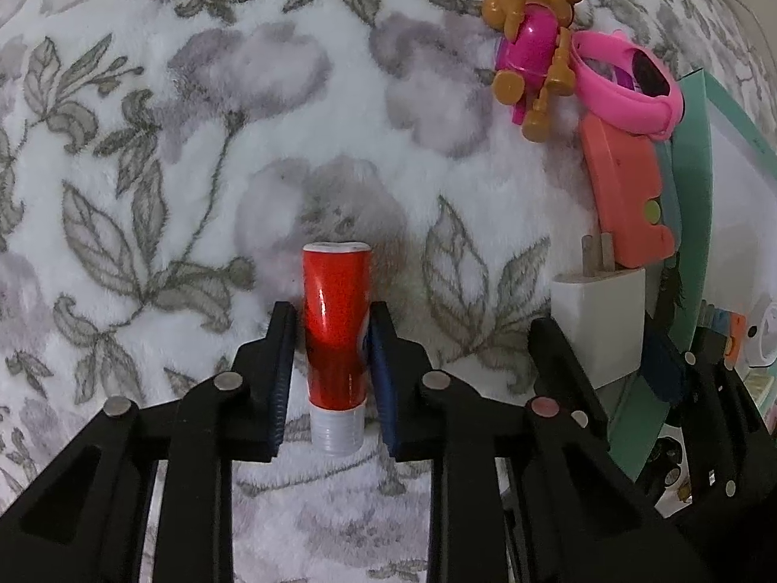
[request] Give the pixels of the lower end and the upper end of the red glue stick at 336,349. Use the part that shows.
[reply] 338,455 and 333,243
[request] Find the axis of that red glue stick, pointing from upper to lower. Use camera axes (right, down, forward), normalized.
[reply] x=0.00, y=0.96, z=0.28
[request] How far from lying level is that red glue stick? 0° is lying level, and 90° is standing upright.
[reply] 9 deg
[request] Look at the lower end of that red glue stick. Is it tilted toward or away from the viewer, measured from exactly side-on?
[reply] away
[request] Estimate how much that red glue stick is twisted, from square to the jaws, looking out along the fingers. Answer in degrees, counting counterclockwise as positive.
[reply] 2
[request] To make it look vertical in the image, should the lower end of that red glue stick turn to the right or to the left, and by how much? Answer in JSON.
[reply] {"turn": "left", "degrees": 1}
